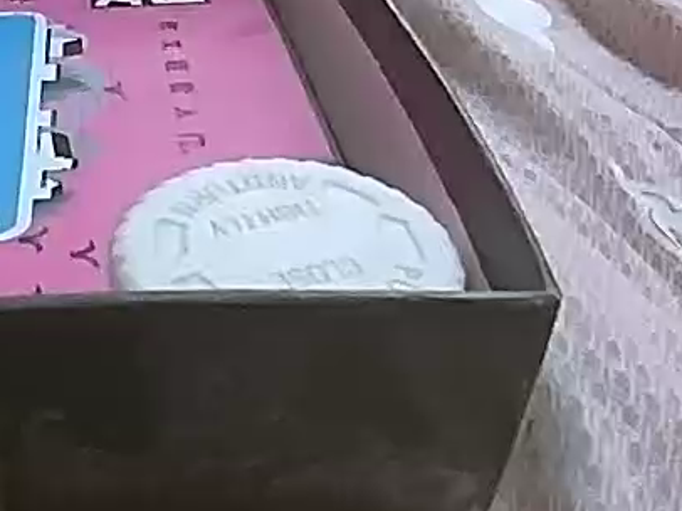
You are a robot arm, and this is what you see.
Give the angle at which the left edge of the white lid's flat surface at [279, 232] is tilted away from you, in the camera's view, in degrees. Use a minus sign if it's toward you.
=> -5
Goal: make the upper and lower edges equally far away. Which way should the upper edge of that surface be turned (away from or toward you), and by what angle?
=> turn it 56° toward me
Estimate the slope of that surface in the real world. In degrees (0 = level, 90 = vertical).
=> 4°
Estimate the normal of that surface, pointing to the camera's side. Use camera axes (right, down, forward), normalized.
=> x=0.09, y=-0.81, z=-0.58
